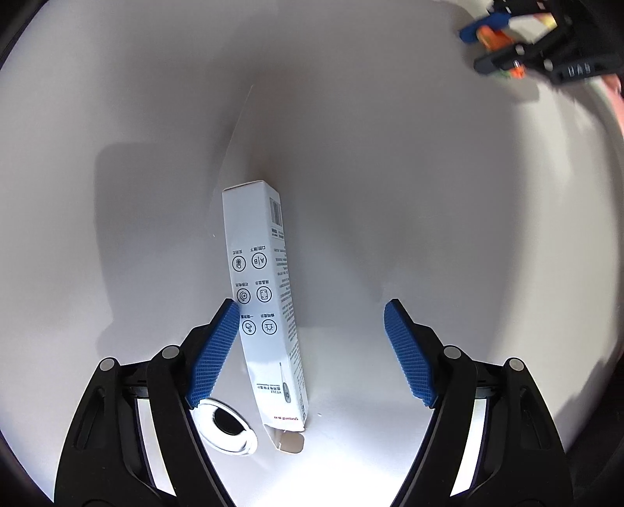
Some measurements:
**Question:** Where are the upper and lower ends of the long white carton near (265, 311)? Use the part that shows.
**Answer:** (251, 181) and (291, 437)

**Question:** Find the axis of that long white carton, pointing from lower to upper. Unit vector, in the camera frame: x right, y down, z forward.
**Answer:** x=-0.12, y=-0.99, z=0.03

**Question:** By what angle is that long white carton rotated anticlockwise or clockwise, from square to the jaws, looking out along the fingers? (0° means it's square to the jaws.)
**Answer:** anticlockwise by 8 deg

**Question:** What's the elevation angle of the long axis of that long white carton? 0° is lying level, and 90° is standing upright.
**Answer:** 0 deg

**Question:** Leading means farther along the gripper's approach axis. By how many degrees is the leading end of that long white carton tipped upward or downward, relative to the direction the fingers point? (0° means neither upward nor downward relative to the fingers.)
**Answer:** upward by 72 deg

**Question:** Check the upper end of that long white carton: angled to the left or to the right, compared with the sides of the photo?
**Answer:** to the left

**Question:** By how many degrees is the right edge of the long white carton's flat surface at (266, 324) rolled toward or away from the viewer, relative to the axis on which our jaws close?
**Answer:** toward the viewer by 8 deg

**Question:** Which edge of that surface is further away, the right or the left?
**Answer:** the left edge

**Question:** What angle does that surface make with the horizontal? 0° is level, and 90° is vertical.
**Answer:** 3 deg

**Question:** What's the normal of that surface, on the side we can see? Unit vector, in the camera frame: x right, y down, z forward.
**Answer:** x=-0.12, y=0.00, z=-0.99

